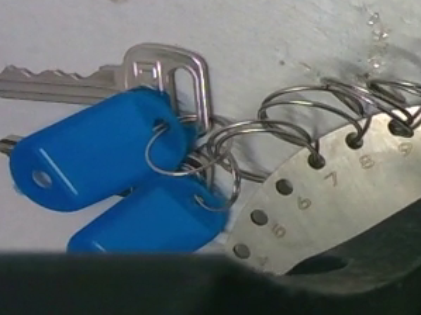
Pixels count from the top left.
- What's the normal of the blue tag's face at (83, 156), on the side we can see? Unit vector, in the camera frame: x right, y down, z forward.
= x=-0.55, y=0.36, z=-0.76
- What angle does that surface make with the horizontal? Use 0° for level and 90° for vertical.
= 5°
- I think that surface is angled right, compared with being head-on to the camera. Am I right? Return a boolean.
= False
